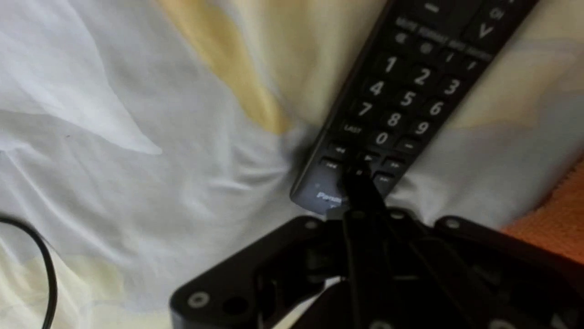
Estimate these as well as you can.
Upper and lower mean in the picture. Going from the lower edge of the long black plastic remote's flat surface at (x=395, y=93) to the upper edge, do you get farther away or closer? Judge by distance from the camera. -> Closer
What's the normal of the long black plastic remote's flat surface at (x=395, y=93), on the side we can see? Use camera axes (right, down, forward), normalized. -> (-0.05, 0.55, -0.84)
